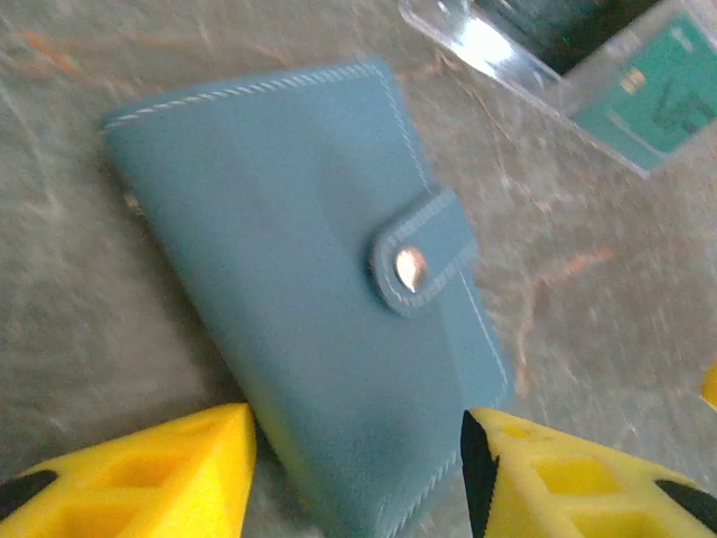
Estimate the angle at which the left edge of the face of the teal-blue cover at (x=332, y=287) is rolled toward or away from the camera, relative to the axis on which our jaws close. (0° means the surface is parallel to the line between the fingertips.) 38° toward the camera
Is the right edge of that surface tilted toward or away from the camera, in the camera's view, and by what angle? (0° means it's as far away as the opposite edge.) 34° away from the camera
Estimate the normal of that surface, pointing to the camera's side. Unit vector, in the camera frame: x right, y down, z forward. x=0.60, y=-0.14, z=-0.79
